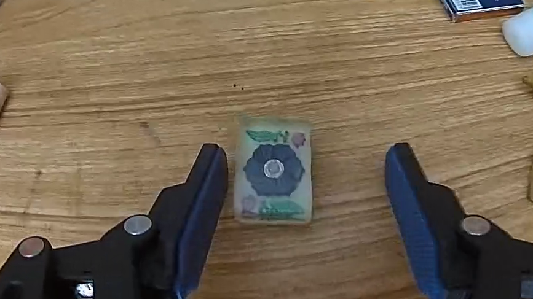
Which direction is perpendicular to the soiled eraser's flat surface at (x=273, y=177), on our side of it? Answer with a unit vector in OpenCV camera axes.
[0.01, -0.23, -0.97]
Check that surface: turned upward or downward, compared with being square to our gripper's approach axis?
Upward
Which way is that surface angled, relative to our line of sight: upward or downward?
Upward
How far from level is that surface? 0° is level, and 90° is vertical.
10 degrees
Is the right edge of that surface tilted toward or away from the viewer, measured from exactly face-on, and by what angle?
2 degrees away from the viewer
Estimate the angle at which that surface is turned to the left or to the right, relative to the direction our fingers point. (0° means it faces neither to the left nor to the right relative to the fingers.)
8 degrees to the right
